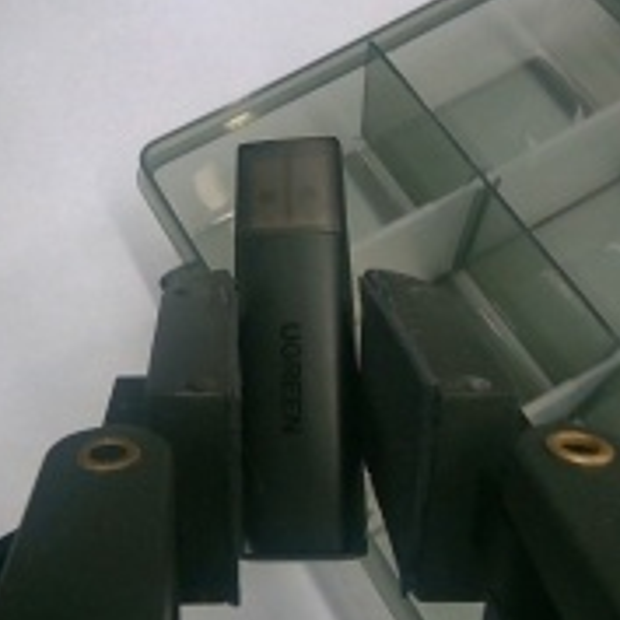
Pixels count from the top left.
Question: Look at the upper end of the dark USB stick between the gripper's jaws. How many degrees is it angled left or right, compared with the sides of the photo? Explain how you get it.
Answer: Ends: upper (287,140); lower (305,556)
Result: 2 deg left

